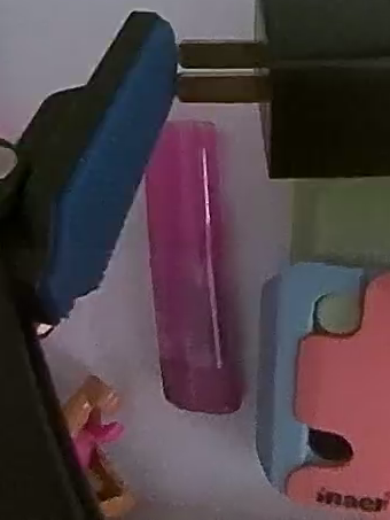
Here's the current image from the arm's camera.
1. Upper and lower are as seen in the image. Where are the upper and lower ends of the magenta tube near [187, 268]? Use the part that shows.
[180, 120] and [200, 414]
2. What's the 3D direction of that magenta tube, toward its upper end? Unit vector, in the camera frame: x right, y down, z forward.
x=-0.03, y=-0.97, z=-0.25
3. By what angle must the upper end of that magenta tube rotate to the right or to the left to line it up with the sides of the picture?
Turn it 4 deg to the right
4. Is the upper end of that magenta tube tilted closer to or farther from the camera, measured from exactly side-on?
Closer to the camera
